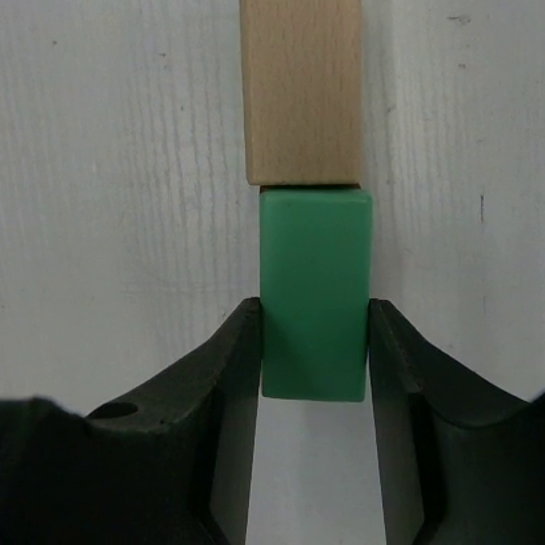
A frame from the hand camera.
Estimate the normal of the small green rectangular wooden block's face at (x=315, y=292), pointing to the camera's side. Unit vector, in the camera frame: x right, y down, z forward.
(-0.06, 0.25, -0.97)

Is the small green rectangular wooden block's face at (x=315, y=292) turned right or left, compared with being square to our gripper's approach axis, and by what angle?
3 deg right

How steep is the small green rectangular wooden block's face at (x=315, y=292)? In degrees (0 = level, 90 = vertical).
3 deg

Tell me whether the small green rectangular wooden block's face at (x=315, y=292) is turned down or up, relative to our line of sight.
down

